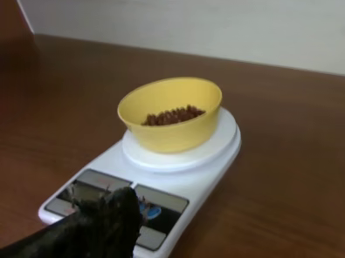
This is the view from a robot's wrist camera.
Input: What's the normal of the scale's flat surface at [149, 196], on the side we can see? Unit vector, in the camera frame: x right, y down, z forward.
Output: [-0.23, -0.77, -0.60]
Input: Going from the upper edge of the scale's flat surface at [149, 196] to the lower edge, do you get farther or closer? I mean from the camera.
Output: Closer.
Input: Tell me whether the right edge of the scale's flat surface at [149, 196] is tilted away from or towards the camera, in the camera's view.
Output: Towards.
